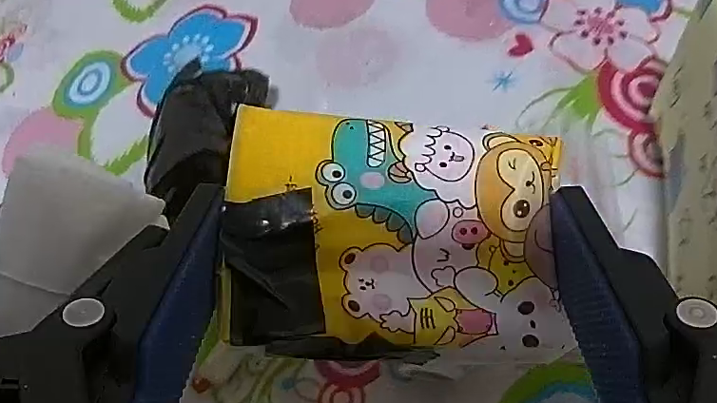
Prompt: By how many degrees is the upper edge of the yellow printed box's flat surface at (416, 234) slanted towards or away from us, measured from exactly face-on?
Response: away from us by 7°

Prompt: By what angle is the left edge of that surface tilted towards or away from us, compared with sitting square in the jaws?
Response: towards us by 6°

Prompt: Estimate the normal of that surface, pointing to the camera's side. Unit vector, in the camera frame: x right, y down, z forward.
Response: x=0.06, y=-0.18, z=-0.98

